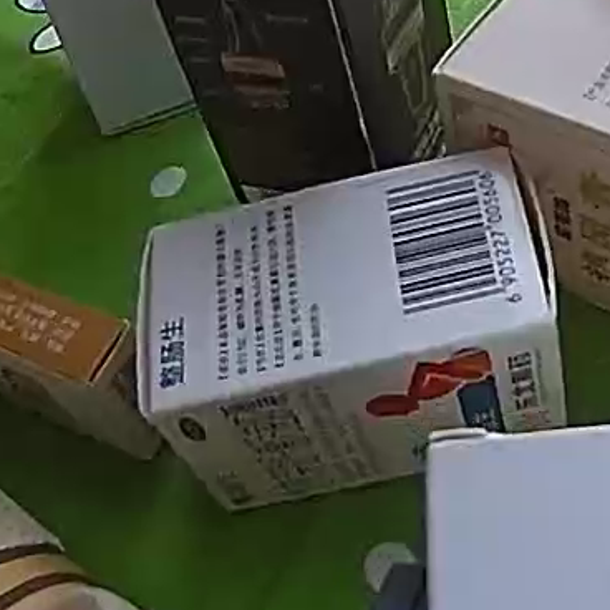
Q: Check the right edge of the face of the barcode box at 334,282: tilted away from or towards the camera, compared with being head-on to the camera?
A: towards
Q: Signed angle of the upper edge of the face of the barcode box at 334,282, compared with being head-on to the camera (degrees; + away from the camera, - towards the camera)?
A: 37
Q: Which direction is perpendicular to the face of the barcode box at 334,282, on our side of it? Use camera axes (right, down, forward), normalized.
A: (-0.27, -0.56, -0.78)
